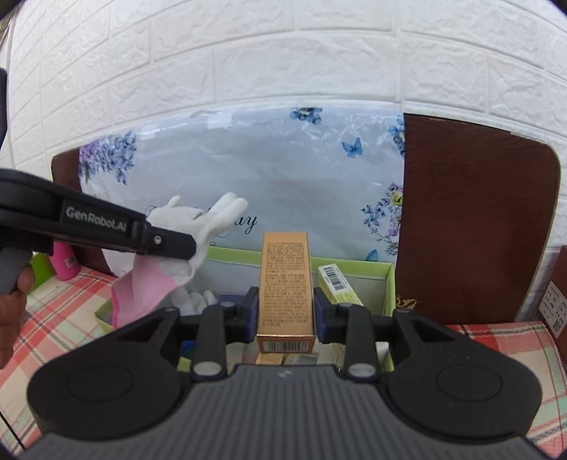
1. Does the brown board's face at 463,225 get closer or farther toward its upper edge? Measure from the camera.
Closer.
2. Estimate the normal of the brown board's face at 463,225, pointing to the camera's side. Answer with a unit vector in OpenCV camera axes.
[-0.27, 0.40, -0.88]
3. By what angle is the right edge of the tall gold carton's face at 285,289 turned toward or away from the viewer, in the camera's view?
0 deg.
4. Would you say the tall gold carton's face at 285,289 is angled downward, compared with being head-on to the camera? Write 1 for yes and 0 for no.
0
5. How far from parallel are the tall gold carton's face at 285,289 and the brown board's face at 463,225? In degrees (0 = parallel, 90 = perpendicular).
74 deg.
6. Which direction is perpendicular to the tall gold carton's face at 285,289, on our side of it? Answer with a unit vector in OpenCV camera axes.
[-0.01, -0.75, -0.66]
